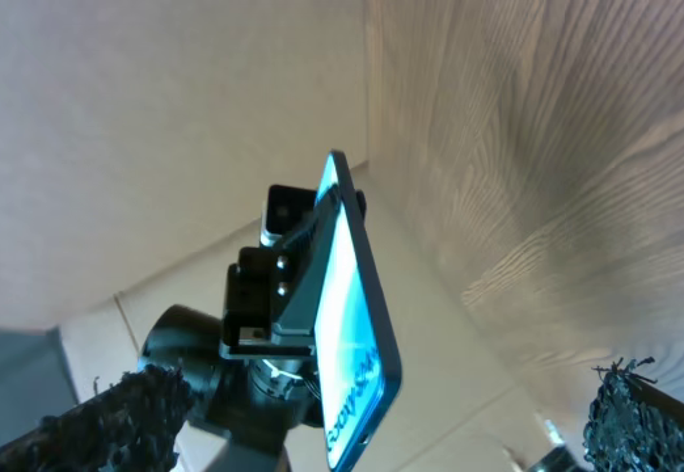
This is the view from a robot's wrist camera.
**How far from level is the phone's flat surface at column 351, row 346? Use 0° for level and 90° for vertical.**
40°

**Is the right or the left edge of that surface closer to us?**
the right edge

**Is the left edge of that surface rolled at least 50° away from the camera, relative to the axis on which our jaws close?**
yes

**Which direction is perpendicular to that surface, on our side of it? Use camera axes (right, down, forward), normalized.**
x=-0.96, y=-0.13, z=-0.27

